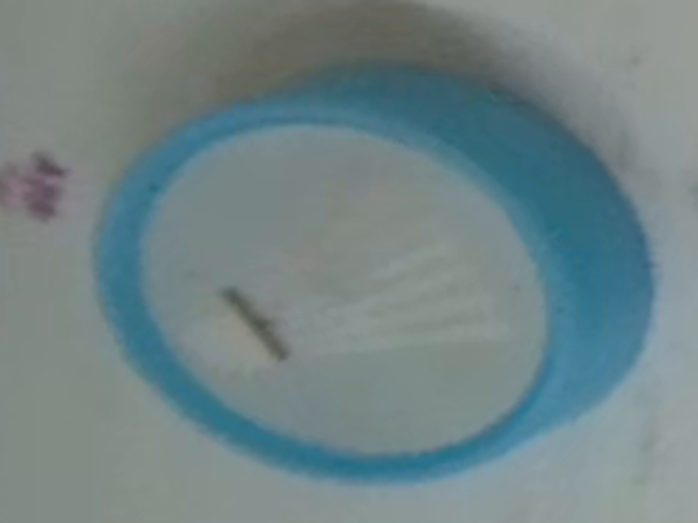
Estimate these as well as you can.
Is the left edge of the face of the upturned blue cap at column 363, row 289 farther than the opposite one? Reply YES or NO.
YES
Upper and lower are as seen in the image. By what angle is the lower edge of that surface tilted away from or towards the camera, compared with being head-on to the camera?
20 degrees away
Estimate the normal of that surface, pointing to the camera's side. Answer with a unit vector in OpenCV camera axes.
x=-0.52, y=0.28, z=-0.81
